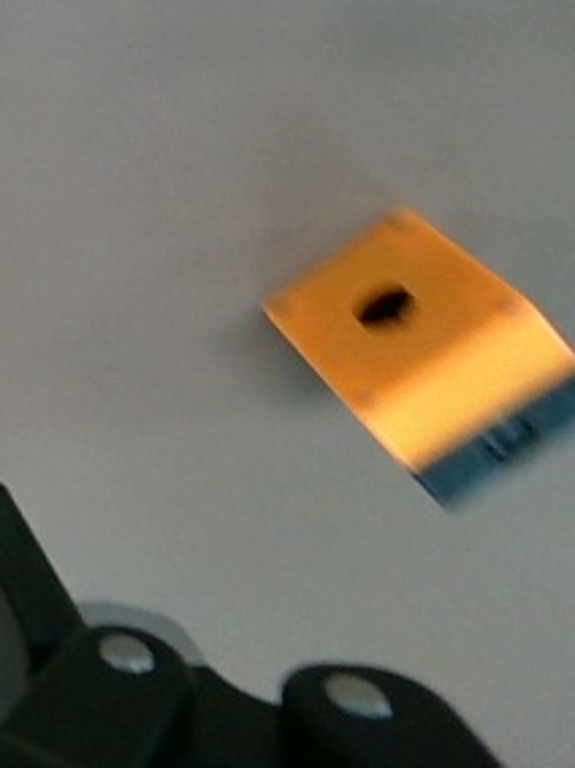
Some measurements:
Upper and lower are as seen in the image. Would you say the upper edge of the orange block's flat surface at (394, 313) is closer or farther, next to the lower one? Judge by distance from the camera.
Farther.
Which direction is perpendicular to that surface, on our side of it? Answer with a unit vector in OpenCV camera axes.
[-0.44, -0.53, -0.73]
